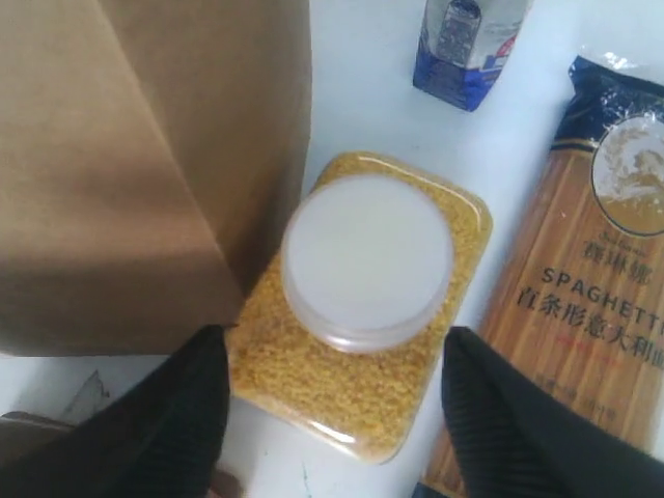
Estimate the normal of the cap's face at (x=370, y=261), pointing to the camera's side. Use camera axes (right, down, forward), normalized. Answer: [-0.02, -0.33, -0.94]
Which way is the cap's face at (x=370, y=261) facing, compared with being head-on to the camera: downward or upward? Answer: up
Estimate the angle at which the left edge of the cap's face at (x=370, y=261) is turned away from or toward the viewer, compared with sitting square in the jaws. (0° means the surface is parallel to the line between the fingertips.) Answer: away by 1 deg
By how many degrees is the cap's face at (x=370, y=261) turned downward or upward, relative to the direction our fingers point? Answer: up by 42 deg
